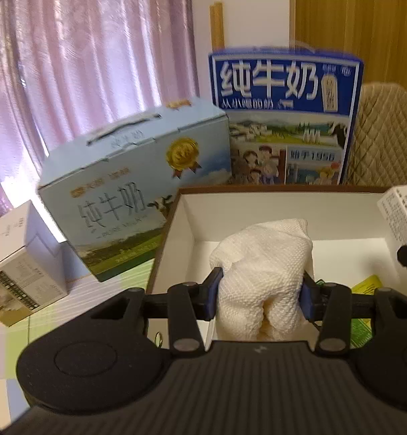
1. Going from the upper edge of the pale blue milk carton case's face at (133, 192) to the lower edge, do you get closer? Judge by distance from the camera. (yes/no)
no
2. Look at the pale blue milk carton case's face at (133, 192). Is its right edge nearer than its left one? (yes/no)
no
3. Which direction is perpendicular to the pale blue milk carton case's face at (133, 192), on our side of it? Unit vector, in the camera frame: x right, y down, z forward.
x=0.41, y=0.59, z=-0.70
